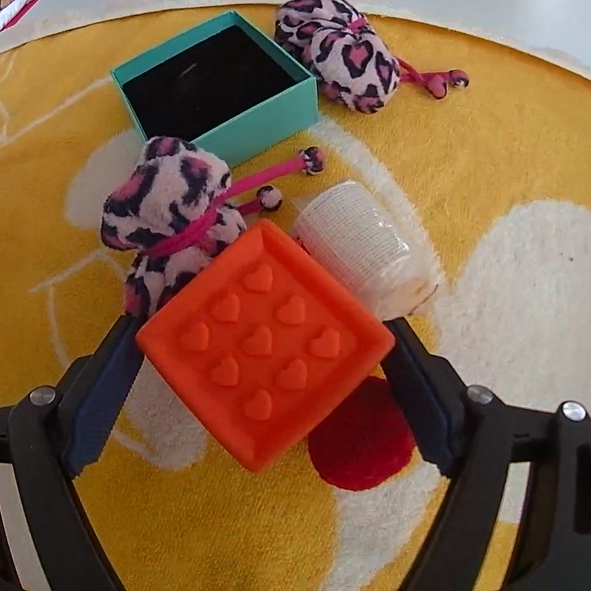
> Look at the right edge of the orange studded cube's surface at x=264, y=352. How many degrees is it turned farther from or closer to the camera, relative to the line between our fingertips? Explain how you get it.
Normal (right, down, forward): x=-0.06, y=-0.21, z=-0.98
Line between the fingertips: x=0.99, y=-0.01, z=0.10
Result: 9° closer
